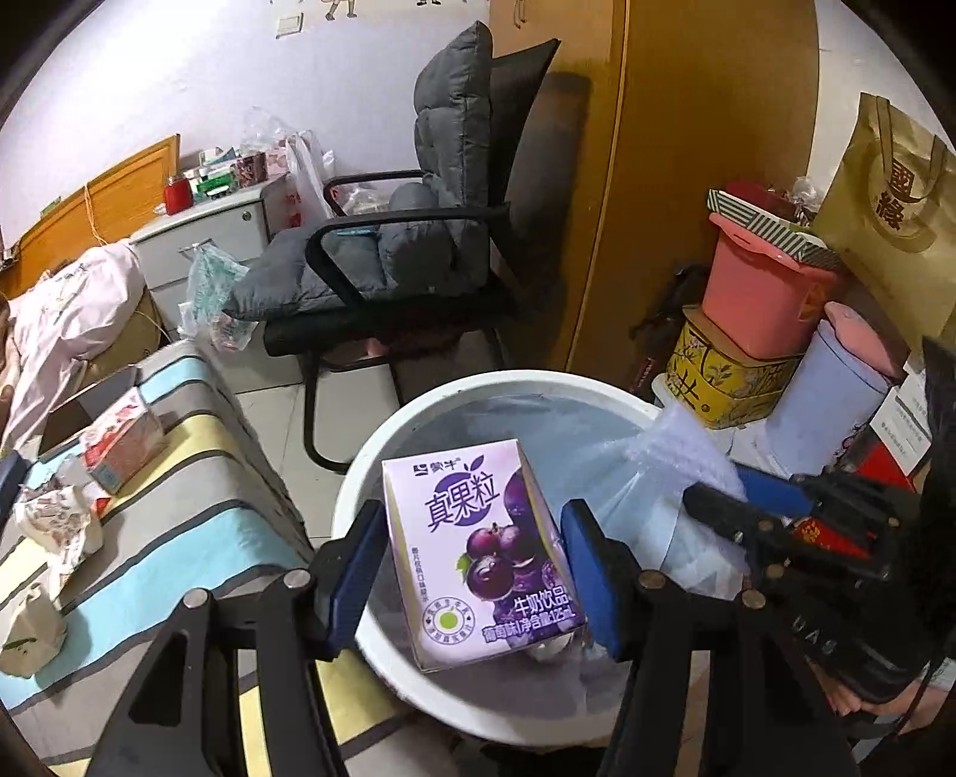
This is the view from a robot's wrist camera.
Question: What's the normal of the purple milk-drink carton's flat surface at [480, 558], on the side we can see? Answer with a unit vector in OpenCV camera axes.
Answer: [0.06, -0.67, -0.74]

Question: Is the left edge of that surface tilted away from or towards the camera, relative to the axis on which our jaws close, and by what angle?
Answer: towards by 2 degrees

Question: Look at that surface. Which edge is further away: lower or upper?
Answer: upper

